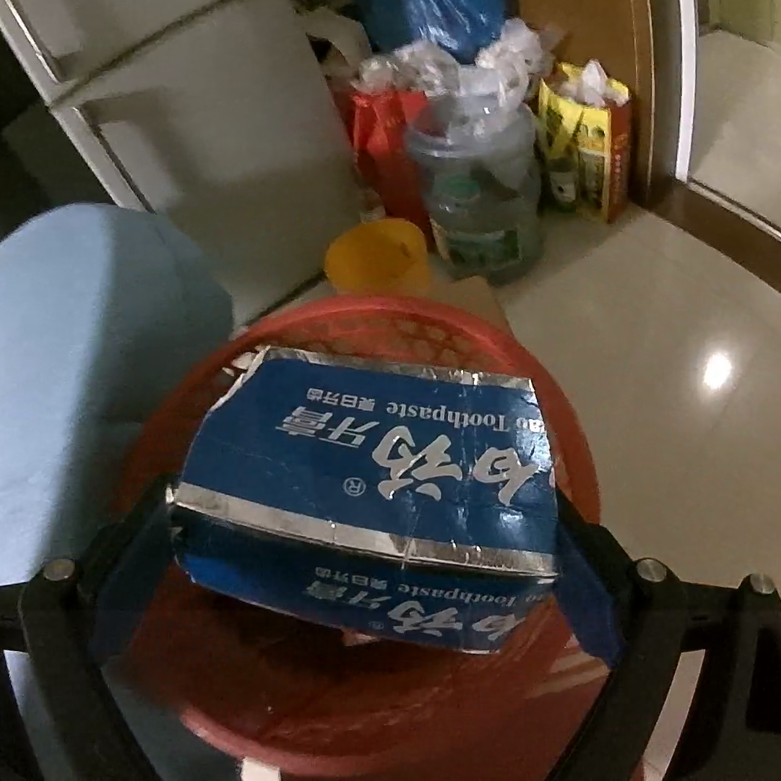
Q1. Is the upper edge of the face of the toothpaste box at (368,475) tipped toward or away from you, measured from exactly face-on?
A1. Away

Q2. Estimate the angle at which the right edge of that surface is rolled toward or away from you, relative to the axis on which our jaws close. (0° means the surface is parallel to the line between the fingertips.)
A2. 1° toward

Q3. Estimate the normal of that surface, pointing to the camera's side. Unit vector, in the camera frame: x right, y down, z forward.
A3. [0.06, -0.71, -0.70]

